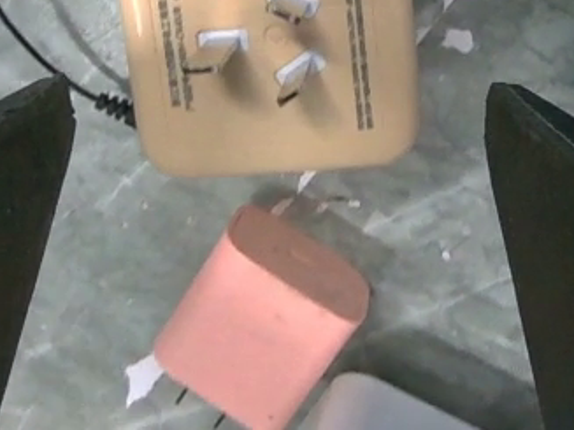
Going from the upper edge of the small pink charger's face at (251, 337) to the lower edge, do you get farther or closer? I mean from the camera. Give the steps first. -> Normal (right, down, forward): (-0.20, 0.40, -0.89)
Result: Farther
